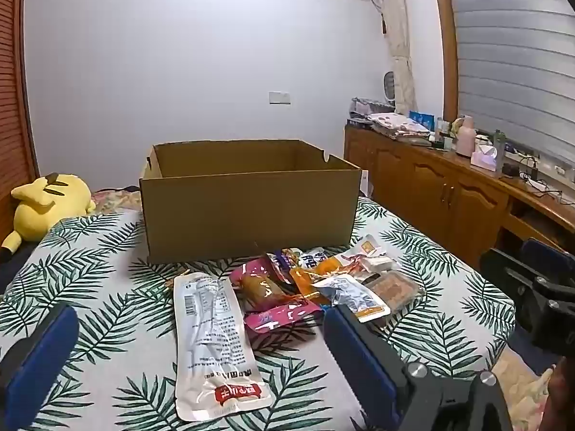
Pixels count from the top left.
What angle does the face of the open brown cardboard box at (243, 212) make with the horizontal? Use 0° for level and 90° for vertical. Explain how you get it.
Normal (right, down, forward): (0.35, 0.44, -0.82)
Up: (0.08, -0.92, -0.37)
Result: 86 deg
